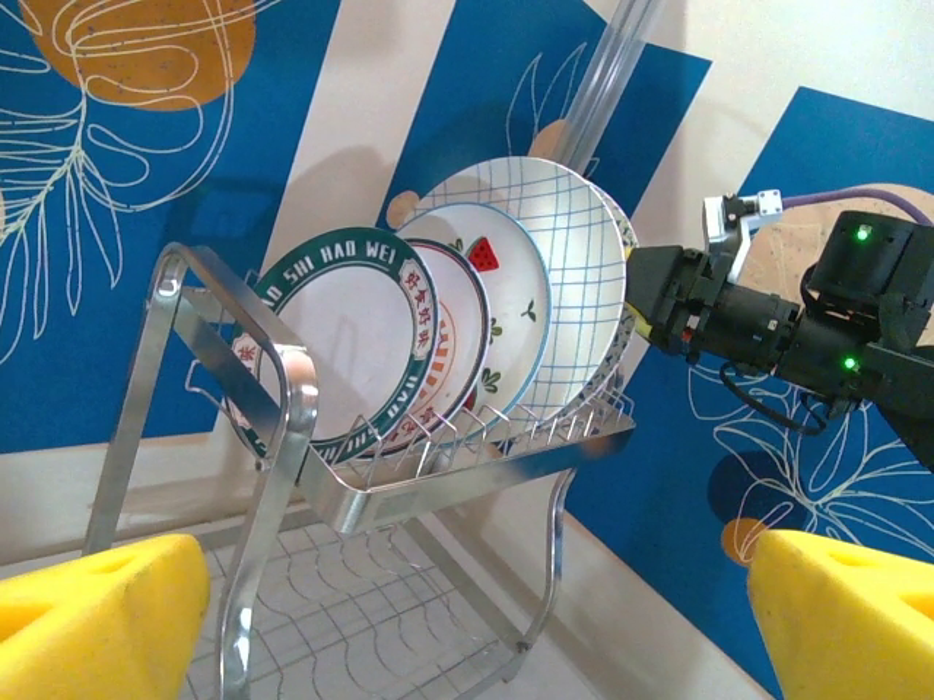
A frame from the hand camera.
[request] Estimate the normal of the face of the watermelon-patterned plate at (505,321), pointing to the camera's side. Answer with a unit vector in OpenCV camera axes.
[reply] [-0.60, -0.18, -0.78]
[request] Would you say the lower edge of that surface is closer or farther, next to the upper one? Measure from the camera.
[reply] Closer.
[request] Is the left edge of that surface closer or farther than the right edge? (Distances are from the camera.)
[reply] Farther.
